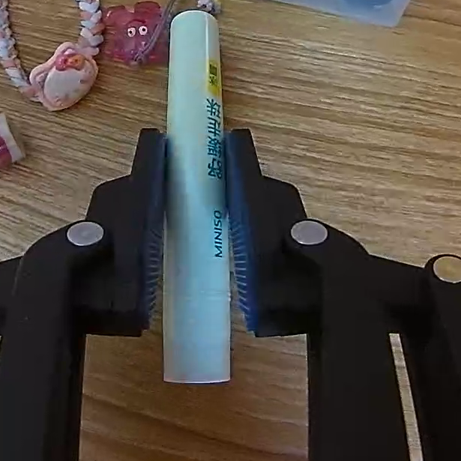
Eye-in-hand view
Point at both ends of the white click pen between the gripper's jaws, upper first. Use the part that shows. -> (x=189, y=10) and (x=200, y=383)
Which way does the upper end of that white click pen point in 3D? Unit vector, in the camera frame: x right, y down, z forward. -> (-0.06, -0.97, 0.22)
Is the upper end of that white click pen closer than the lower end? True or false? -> false
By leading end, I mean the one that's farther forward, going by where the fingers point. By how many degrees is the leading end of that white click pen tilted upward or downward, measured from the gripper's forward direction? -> up by 37 deg
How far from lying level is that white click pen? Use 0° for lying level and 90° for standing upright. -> 2 deg
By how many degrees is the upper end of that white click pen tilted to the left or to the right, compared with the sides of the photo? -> left by 2 deg
